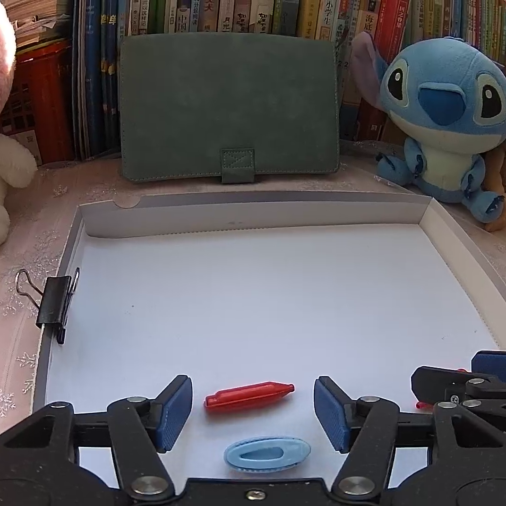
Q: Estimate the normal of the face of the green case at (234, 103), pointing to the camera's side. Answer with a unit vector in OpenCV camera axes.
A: [0.24, 0.21, -0.95]
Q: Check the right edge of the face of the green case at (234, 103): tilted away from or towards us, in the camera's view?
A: away from us
